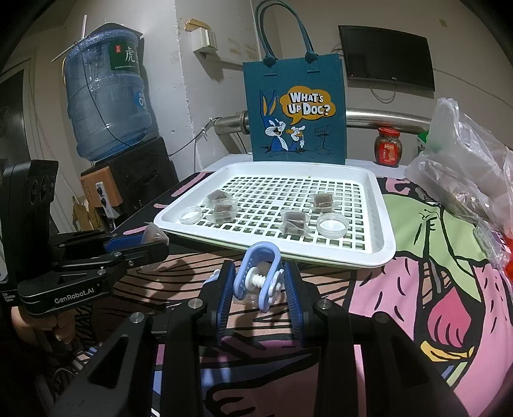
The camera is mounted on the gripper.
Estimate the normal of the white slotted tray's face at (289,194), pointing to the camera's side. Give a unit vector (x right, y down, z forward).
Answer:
[-0.13, -0.86, -0.49]
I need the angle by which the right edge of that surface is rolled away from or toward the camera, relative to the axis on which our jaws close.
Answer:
7° toward the camera
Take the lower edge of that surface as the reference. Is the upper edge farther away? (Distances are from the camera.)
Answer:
yep
